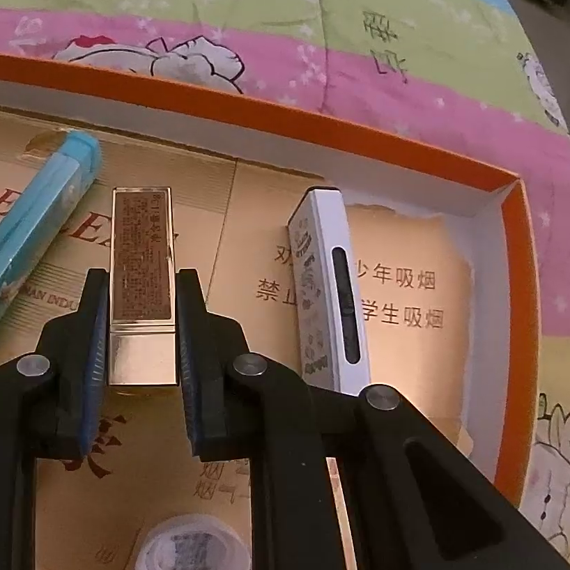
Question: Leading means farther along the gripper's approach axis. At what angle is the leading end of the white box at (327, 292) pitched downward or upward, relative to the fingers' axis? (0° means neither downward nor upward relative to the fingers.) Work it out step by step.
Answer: Ends: upper (314, 187); lower (333, 398)
Axis, lower to upper (right, down, forward): (-0.08, -0.96, 0.28)
Fingers: (-0.30, -0.50, 0.82)
Result: 43 degrees up.

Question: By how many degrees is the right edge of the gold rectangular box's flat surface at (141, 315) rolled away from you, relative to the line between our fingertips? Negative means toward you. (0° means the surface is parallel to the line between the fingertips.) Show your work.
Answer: Normal (right, down, forward): (0.26, -0.30, -0.92)
Line between the fingertips: (0.95, -0.04, 0.32)
Result: -2

